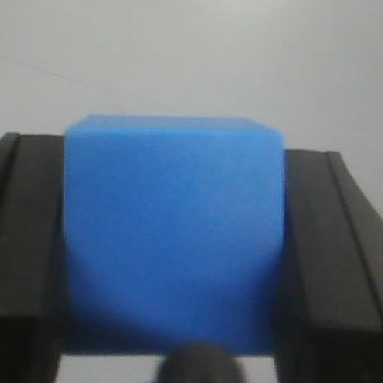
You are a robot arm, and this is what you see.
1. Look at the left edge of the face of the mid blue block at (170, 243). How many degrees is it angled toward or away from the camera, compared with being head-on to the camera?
toward the camera by 3 deg
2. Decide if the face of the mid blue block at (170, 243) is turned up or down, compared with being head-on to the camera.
down
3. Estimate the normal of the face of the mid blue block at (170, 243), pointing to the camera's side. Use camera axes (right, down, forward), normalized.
(0.09, 0.20, -0.98)
